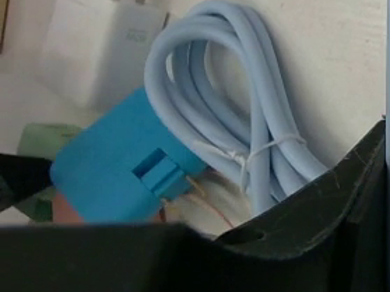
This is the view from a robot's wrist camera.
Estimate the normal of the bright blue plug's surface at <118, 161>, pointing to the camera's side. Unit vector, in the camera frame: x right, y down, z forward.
x=-0.56, y=-0.24, z=-0.79
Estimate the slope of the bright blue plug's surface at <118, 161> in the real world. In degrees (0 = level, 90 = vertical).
21 degrees
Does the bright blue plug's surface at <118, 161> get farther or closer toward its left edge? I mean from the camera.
farther
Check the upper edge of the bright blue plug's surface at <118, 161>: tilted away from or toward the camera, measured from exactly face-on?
away from the camera
